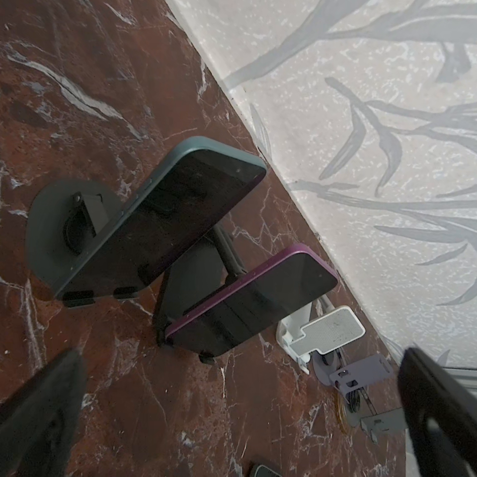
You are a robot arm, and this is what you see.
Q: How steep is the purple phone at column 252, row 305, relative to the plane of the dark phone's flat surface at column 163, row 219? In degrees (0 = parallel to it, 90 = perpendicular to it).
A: 2 deg
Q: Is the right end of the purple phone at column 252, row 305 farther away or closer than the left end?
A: Closer
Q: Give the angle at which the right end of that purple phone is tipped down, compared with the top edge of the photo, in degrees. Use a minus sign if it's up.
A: -31
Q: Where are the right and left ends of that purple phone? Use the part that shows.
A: column 327, row 259 and column 171, row 354
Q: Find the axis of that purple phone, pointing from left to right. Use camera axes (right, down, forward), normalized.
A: x=0.79, y=-0.49, z=-0.37
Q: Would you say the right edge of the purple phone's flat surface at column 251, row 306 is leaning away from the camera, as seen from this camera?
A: Yes
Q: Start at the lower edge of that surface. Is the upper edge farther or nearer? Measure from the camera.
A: Nearer
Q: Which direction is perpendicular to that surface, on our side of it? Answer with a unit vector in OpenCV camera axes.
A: x=0.17, y=0.75, z=-0.63
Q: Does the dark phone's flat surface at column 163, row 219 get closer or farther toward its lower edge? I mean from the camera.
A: Farther
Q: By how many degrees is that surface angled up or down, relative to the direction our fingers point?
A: Down by 32 deg
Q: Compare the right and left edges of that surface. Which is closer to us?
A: The left edge
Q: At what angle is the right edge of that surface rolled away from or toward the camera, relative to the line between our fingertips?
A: Away from the camera by 24 deg
